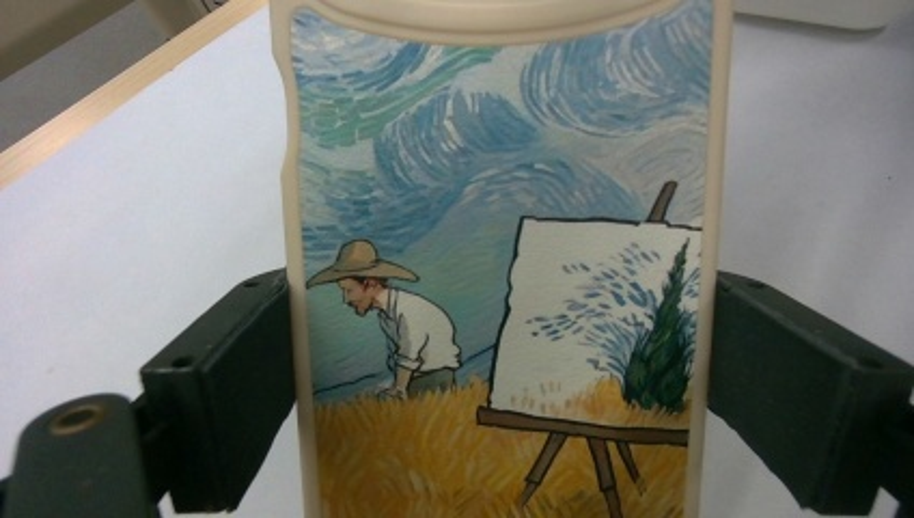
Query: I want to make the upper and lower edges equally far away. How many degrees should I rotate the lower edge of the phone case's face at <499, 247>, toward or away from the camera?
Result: Turn it toward the camera by 7 deg.
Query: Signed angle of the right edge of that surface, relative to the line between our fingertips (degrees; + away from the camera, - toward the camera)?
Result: -1
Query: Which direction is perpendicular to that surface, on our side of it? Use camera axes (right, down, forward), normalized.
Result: (-0.02, 0.14, -0.99)
